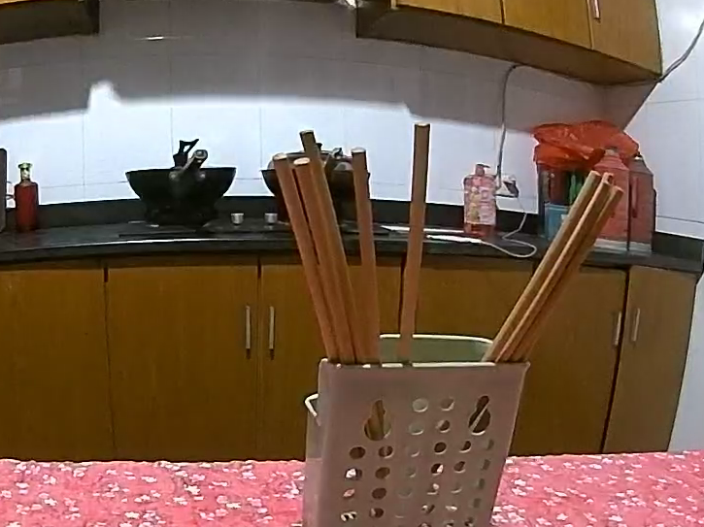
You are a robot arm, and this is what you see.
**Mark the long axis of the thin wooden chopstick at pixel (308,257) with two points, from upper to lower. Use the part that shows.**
(280,154) and (333,361)

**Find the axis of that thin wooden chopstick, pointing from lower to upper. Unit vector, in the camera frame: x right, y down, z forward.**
[-0.15, -0.81, -0.56]

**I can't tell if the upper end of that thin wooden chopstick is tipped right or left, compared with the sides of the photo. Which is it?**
Left.

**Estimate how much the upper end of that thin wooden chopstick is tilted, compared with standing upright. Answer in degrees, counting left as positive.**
15

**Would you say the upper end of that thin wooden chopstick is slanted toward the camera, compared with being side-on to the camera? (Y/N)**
Y

